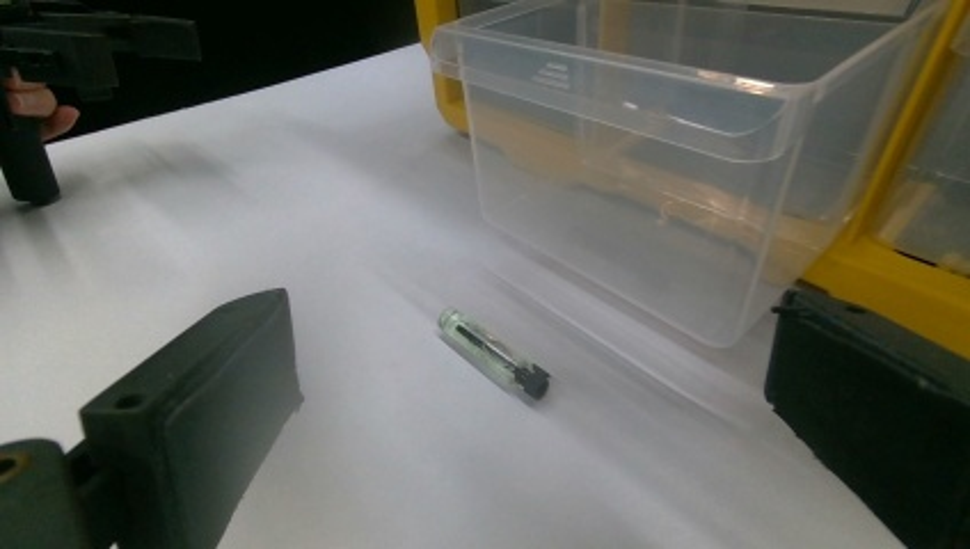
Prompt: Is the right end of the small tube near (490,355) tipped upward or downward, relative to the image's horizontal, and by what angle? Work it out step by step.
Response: Ends: right (544,394); left (439,316)
Result: 37° down

